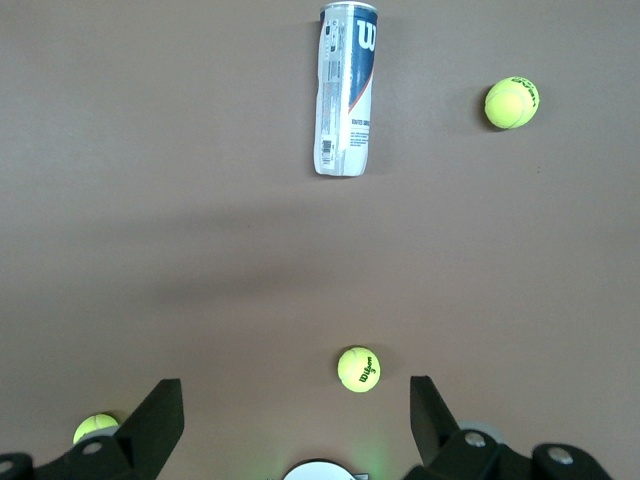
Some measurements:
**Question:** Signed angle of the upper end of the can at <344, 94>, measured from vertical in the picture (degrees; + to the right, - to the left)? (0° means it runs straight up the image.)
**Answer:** 5

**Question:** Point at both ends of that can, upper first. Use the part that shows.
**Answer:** <351, 1> and <337, 175>

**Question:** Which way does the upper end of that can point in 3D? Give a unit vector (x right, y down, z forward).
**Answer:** (0.07, -0.97, -0.24)

